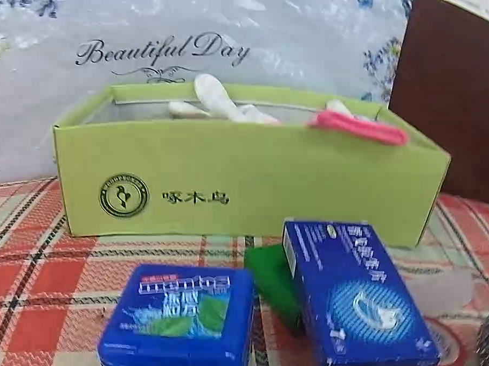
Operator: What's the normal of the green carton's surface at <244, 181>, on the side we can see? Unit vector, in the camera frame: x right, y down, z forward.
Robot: (0.05, 0.43, -0.90)
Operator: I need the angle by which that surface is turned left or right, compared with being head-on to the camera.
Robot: right by 3°
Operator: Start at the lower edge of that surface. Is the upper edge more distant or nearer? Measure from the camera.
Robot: nearer
